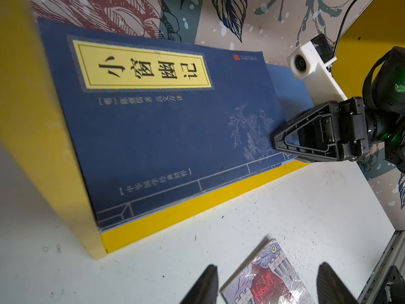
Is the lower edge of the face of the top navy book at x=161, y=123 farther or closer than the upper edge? closer
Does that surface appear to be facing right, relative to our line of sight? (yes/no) yes
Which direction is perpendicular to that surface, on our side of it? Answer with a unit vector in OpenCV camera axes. [0.32, -0.29, -0.90]
